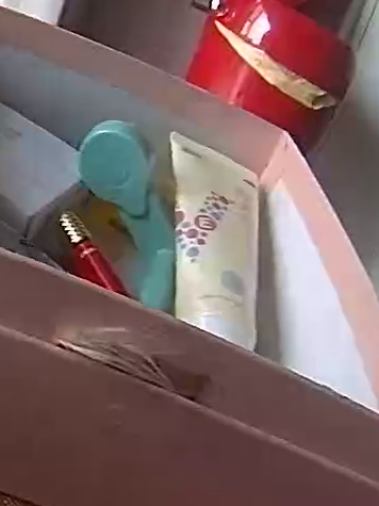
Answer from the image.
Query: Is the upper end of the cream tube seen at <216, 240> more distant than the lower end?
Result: Yes.
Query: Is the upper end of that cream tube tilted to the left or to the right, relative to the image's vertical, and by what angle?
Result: 1 degree to the left.
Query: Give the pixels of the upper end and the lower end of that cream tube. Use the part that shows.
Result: <210, 129> and <216, 350>
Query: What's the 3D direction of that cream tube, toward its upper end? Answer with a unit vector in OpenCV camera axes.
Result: (0.03, -0.62, 0.79)
